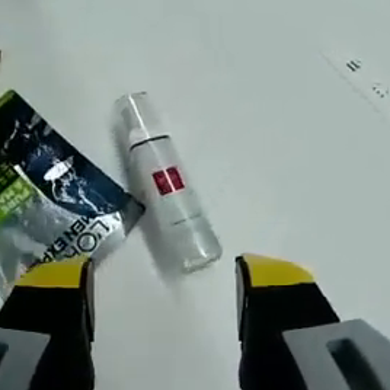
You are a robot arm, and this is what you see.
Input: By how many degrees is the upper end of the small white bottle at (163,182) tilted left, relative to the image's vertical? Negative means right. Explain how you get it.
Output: Ends: upper (127,95); lower (200,268)
Result: 23
